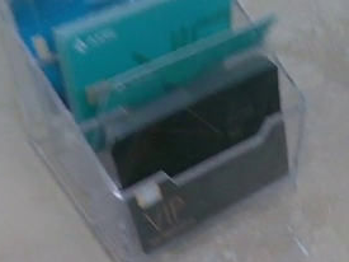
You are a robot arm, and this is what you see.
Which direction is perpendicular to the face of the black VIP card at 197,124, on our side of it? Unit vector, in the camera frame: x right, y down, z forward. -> (0.50, -0.06, -0.87)
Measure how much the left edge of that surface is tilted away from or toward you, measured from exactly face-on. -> 32° toward me
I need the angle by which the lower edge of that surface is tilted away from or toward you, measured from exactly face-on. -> 5° toward me
